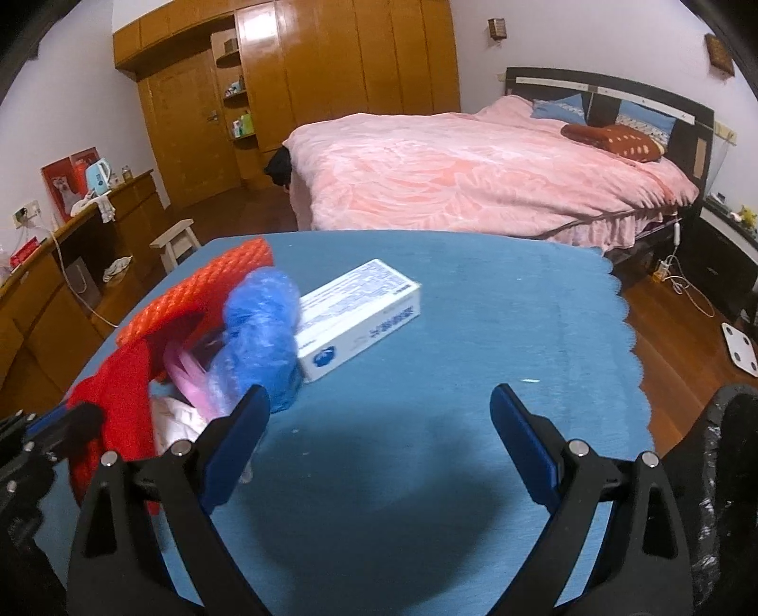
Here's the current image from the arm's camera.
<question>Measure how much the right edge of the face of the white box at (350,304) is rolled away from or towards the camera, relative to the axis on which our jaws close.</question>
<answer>Towards the camera by 5 deg</answer>
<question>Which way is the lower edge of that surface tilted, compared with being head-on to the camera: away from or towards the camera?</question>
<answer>Towards the camera</answer>
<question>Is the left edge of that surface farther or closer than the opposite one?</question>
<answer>Farther</answer>
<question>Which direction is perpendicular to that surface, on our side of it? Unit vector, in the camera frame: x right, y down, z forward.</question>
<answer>x=-0.09, y=-0.73, z=-0.68</answer>
